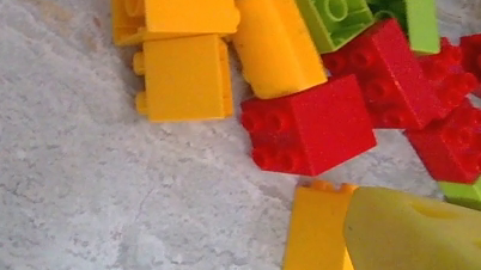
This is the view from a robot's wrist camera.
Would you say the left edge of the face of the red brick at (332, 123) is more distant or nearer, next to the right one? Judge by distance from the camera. nearer
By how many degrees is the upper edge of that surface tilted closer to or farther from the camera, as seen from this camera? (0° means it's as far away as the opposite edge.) farther from the camera by 3°
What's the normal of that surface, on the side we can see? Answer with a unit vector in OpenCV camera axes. (0.59, 0.00, -0.80)
